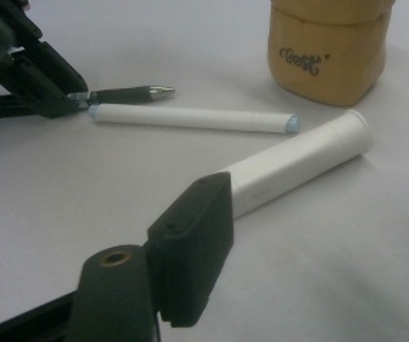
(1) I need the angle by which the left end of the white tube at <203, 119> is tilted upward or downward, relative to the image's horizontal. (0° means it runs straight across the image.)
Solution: Up by 3°
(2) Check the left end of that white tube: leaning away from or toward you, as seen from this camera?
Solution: Away
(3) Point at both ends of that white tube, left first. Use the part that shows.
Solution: <89, 112> and <298, 124>
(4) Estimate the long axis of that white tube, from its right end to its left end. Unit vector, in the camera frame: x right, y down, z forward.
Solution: [-0.91, -0.08, 0.42]
